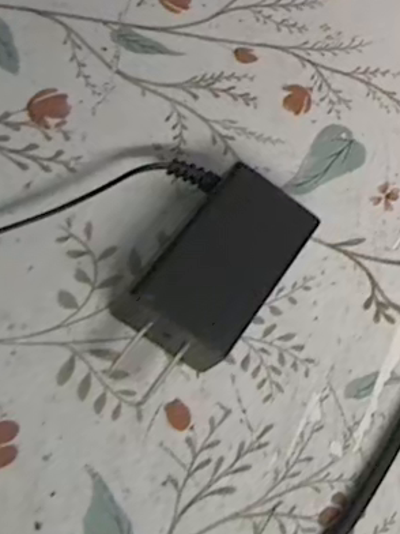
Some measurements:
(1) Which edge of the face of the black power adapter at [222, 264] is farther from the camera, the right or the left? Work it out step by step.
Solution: Normal (right, down, forward): [0.25, -0.21, -0.94]
Result: The right edge.
